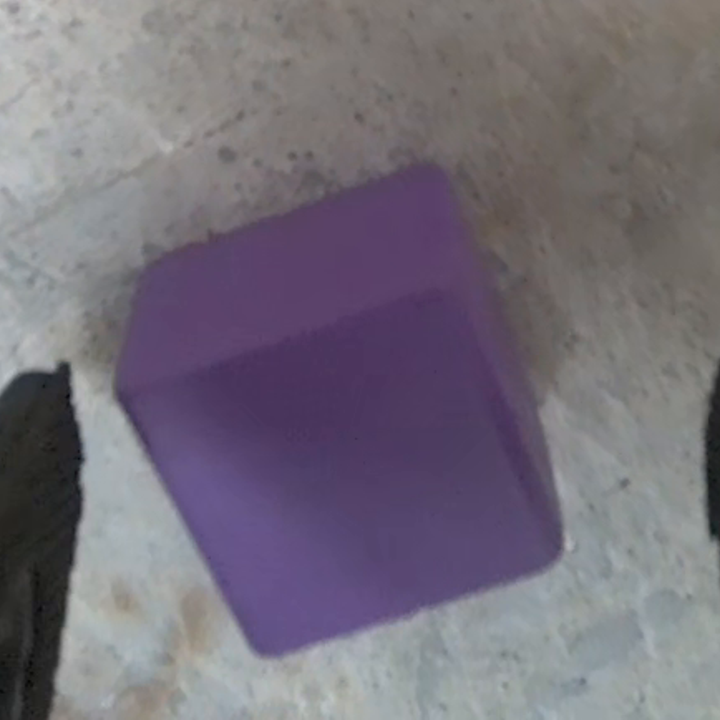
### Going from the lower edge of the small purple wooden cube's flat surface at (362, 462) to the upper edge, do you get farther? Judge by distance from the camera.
Nope

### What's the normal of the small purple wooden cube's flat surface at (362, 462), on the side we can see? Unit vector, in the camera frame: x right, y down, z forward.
(-0.02, 0.65, -0.76)

